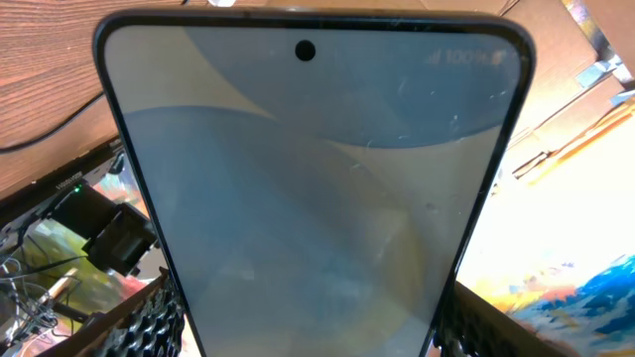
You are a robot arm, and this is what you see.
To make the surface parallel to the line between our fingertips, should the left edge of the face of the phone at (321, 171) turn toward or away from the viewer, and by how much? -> turn it 2 deg toward the viewer
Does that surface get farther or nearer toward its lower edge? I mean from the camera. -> farther
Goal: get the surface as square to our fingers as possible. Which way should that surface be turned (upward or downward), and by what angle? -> turn it 5 deg up
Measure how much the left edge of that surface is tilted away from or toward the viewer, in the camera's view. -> 2 deg away
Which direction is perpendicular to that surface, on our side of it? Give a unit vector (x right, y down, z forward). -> [-0.04, 0.51, -0.86]
